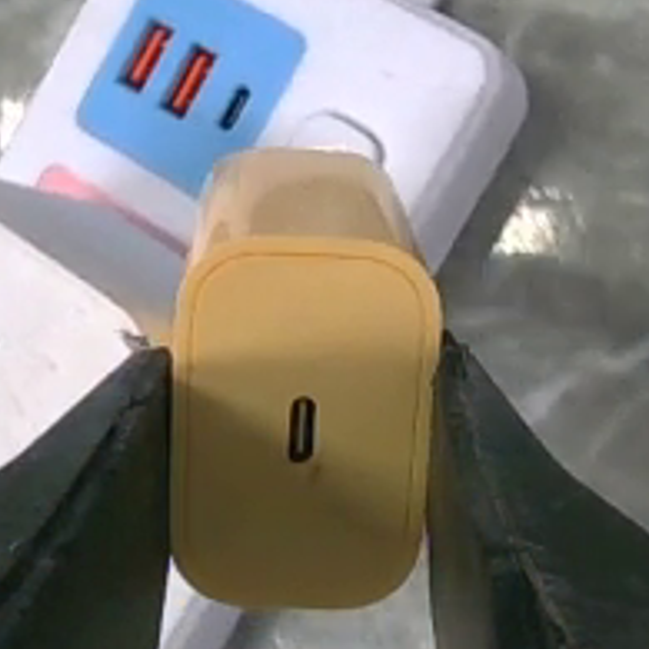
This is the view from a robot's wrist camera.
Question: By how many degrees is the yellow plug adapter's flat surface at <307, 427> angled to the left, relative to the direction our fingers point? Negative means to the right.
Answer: -3

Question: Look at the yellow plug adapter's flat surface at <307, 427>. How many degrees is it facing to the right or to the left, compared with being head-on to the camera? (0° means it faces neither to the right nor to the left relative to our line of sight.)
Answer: 0°

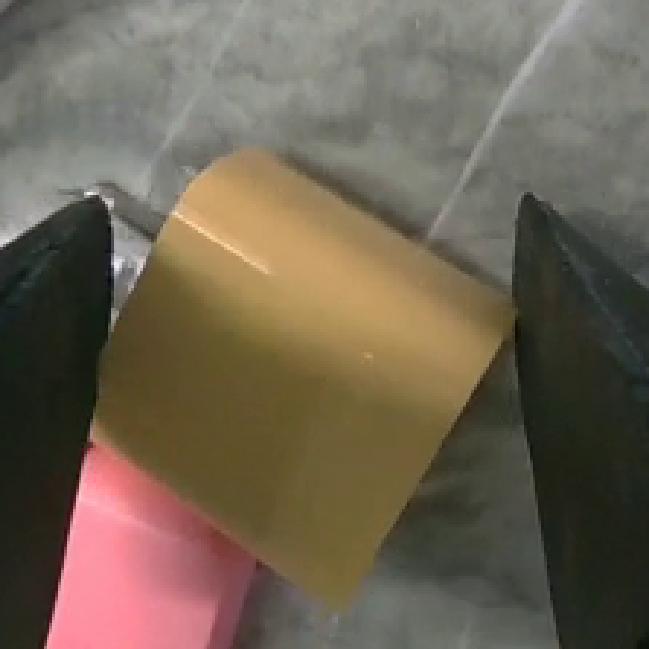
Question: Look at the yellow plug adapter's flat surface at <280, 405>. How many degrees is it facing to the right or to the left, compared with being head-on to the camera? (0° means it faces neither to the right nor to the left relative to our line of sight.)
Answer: 20° left

